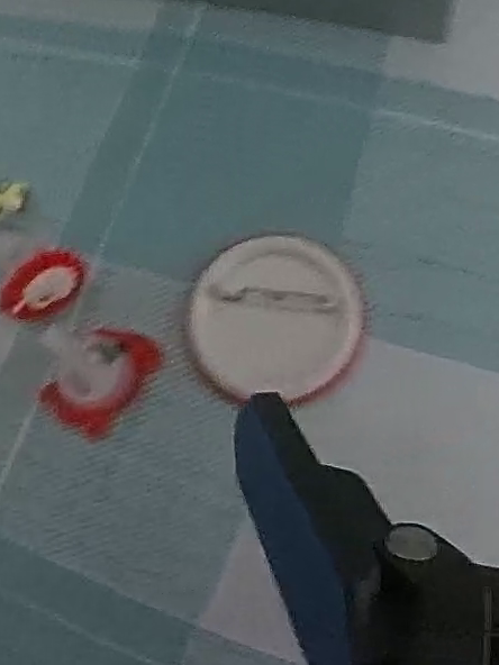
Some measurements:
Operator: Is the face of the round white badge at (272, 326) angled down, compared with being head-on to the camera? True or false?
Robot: False.
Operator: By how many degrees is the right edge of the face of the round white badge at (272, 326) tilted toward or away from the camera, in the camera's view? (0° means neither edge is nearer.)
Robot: Toward by 4°.
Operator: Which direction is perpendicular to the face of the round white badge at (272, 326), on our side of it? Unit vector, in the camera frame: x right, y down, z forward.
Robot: [-0.10, -0.26, -0.96]
